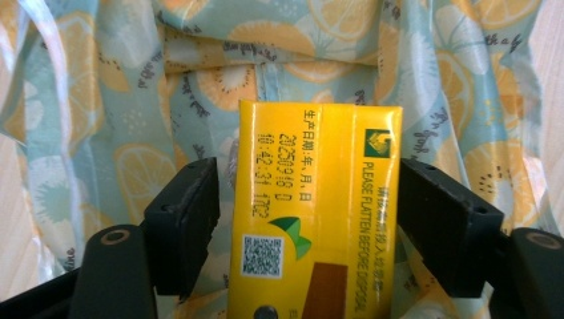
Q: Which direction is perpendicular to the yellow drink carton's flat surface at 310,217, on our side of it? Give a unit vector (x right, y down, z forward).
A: [-0.01, 0.00, -1.00]
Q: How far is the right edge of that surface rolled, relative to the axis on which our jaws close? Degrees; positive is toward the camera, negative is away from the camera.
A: 1
